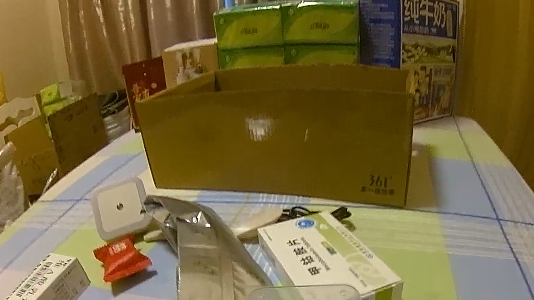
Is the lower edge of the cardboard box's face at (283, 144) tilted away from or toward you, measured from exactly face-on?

away

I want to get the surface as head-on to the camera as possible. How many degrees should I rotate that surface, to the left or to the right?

turn it 20 degrees right

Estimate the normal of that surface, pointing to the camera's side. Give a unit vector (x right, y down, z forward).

(-0.35, 0.38, -0.86)

